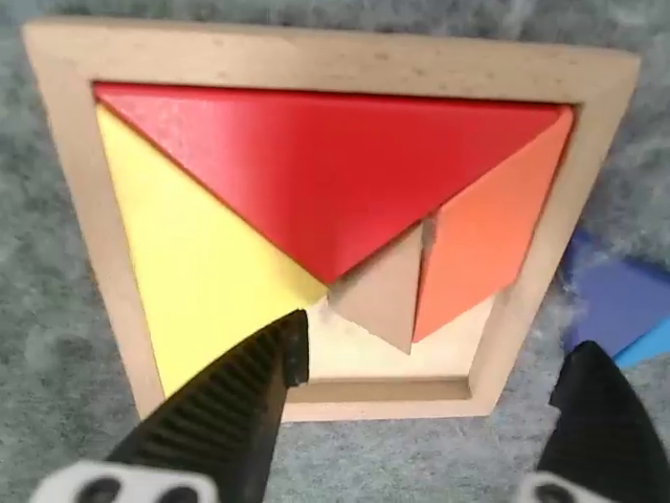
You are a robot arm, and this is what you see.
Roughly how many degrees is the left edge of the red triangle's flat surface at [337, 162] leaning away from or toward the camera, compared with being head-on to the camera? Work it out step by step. Normal (right, down, forward): [0.07, 0.59, -0.80]
Result: toward by 5°
